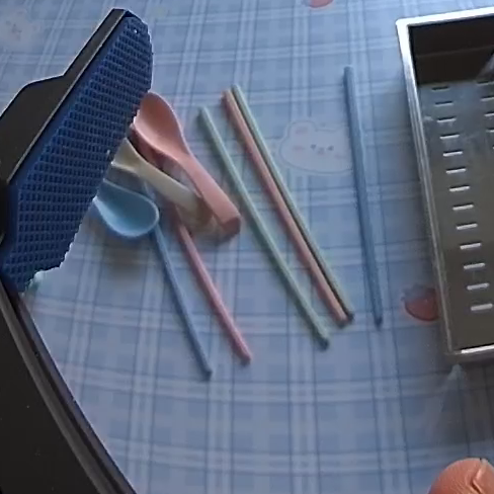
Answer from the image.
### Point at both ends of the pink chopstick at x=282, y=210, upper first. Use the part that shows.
x=225, y=92 and x=345, y=324

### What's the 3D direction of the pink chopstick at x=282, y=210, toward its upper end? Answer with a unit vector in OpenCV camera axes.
x=-0.34, y=-0.83, z=0.45

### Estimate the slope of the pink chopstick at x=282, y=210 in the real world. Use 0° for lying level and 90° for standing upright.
1°

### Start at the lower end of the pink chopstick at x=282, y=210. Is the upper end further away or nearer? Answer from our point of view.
further away

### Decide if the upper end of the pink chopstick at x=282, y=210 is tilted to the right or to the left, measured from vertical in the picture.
to the left

